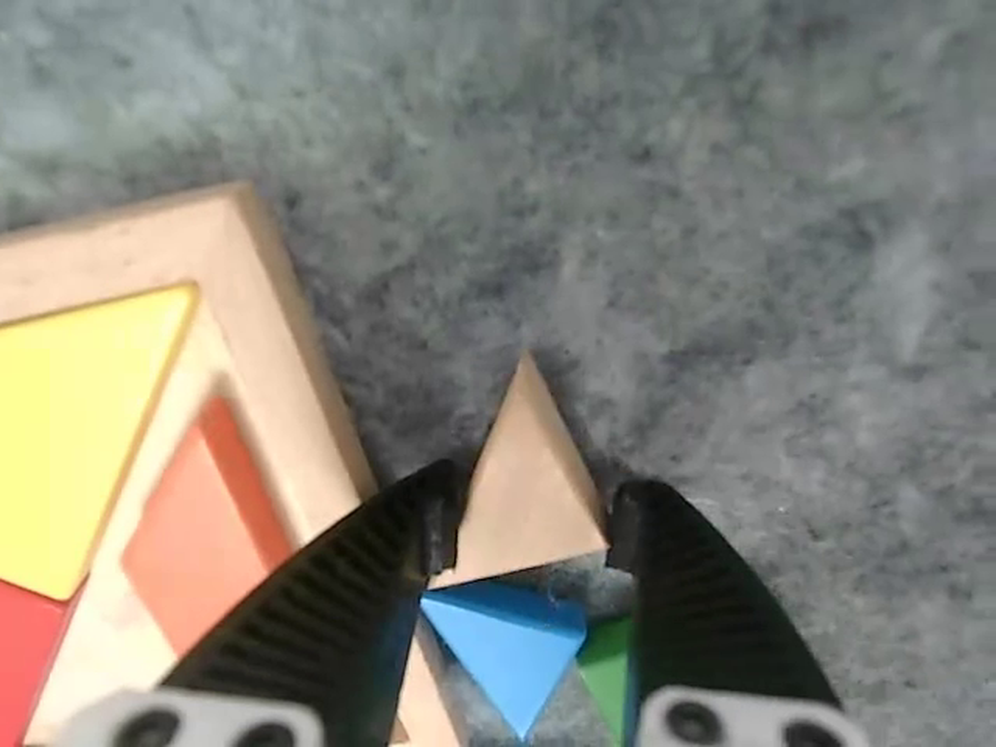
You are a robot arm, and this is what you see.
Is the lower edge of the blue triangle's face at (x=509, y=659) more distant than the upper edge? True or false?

True.

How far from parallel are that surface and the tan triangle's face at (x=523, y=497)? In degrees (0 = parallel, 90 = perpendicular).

10°.

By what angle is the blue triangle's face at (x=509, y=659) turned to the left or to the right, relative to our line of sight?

To the left by 2°.

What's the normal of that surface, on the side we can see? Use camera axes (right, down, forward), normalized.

[-0.03, 0.50, -0.87]

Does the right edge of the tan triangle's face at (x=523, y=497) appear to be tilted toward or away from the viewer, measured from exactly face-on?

Toward the viewer.

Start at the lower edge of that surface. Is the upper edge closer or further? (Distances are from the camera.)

Closer.

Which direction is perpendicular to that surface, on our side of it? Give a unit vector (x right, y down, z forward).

[-0.19, 0.45, -0.87]

